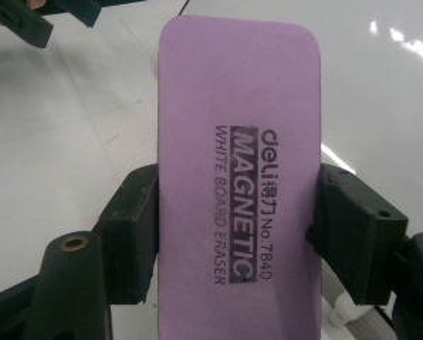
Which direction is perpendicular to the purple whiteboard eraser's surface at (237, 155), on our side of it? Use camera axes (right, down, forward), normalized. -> (0.09, 0.03, -1.00)
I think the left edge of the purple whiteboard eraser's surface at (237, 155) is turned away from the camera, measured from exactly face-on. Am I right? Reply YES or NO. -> NO
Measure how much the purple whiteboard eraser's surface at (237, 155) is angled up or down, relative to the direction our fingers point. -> 16 degrees up
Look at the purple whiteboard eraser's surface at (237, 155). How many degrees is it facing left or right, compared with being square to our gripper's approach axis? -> 4 degrees right
